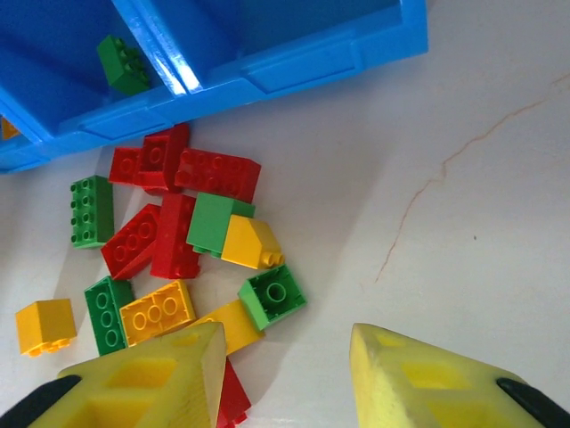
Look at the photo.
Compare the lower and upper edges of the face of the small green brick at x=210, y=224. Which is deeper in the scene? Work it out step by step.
Normal (right, down, forward): x=-0.39, y=-0.15, z=-0.91
Result: upper
